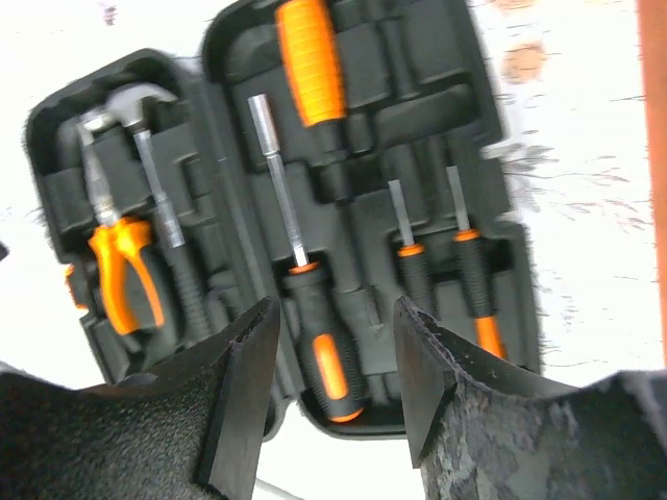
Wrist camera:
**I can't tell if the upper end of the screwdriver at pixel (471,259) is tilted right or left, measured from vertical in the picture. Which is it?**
Left.

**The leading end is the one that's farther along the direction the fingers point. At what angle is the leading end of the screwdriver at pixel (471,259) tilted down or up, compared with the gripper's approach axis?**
43° up.

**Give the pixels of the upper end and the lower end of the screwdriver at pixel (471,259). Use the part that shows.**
(450,161) and (493,360)

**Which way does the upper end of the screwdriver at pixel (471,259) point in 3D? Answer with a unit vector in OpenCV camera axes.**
x=-0.23, y=-0.97, z=-0.03

